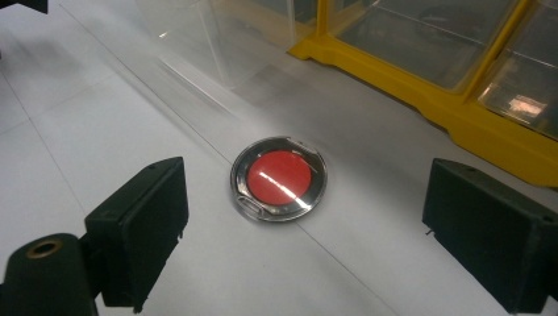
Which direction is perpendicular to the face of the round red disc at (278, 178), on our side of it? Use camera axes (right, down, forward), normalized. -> (-0.08, -0.56, -0.82)
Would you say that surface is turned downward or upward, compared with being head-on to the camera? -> Up
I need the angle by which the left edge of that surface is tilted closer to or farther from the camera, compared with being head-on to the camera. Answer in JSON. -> {"direction": "farther", "degrees": 6}
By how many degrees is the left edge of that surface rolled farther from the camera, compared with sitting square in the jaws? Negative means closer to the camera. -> 5
